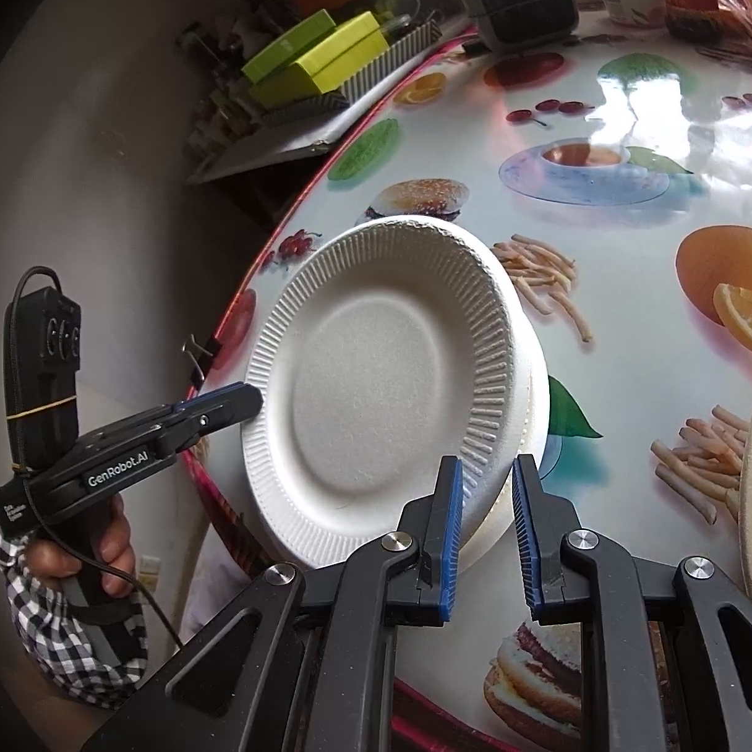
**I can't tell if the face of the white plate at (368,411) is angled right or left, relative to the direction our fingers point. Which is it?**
Left

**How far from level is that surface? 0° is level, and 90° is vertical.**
8°

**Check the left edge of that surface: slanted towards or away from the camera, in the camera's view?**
Away

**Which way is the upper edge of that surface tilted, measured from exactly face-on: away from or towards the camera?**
Away

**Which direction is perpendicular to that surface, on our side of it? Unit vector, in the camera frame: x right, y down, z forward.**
[-0.62, -0.21, -0.75]

